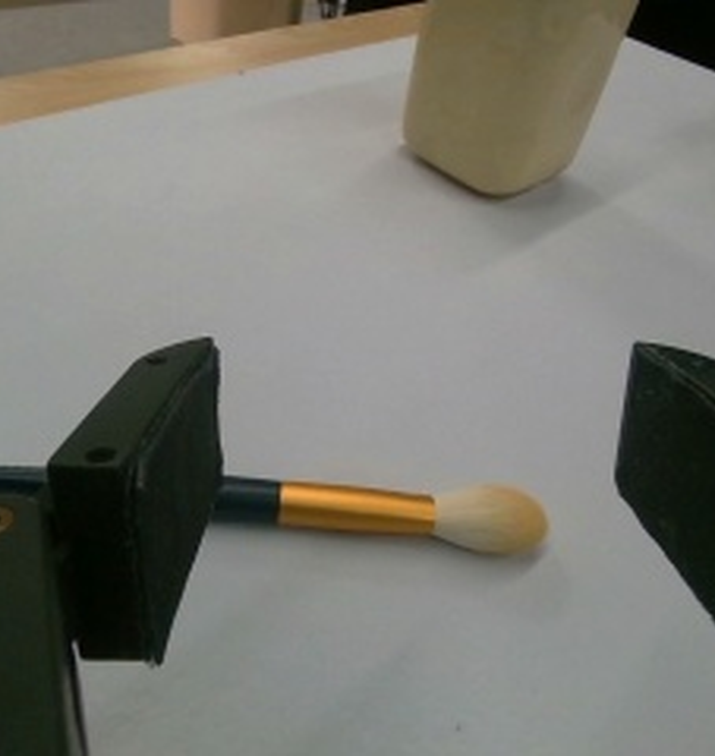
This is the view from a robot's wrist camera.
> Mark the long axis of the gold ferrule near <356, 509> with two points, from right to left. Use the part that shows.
<434, 516> and <279, 502>
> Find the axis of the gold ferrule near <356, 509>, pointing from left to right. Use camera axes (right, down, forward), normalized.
(0.99, 0.11, 0.09)
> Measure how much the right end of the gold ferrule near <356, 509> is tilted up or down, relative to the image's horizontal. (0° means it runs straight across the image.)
5 degrees down
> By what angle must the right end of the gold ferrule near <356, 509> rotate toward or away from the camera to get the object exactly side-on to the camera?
turn it 6 degrees toward the camera
